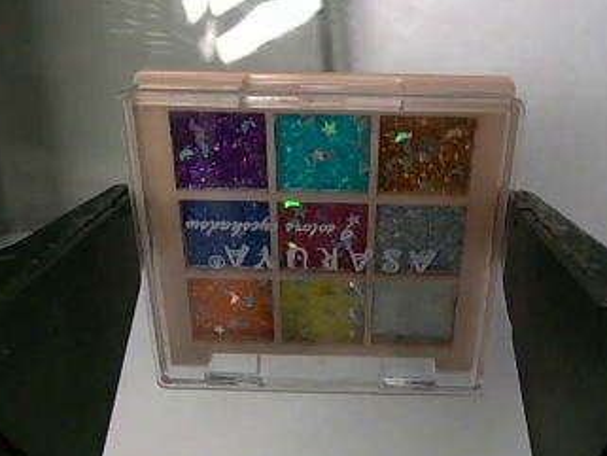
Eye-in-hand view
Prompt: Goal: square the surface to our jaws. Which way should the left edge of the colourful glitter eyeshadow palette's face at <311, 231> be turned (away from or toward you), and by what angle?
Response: turn it away from me by 1 degree

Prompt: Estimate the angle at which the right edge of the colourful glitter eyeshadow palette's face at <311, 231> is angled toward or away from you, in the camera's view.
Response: toward by 3 degrees

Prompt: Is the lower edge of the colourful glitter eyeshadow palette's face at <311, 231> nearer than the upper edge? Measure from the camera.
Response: nope

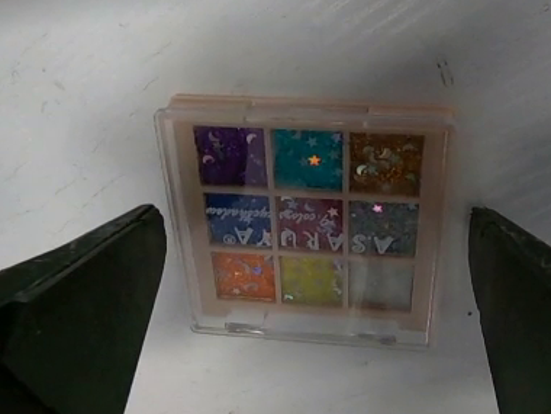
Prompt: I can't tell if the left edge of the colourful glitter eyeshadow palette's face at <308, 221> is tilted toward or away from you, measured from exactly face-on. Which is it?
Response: away

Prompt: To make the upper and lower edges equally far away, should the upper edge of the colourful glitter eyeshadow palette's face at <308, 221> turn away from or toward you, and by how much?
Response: turn it away from me by 37 degrees

